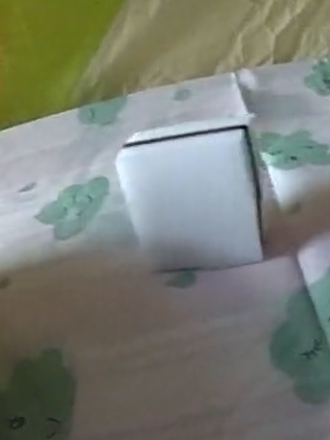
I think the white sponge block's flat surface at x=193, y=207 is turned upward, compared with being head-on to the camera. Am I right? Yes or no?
No

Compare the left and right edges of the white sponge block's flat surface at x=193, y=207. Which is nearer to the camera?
Right

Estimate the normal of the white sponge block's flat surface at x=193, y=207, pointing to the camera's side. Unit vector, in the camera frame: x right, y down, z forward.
(-0.24, 0.49, -0.84)

